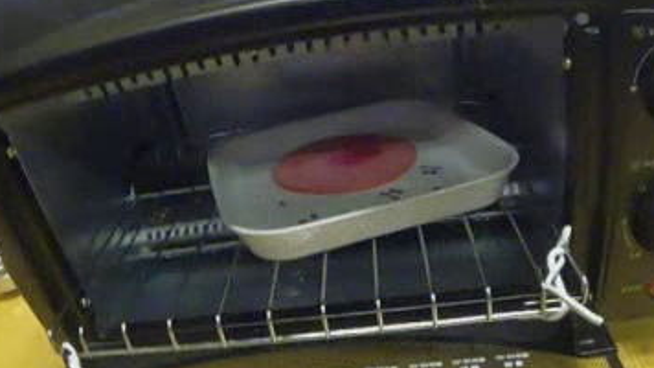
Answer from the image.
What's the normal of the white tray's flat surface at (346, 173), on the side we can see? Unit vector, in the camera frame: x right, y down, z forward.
x=-0.19, y=-0.87, z=-0.46
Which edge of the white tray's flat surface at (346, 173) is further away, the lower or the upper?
Upper.
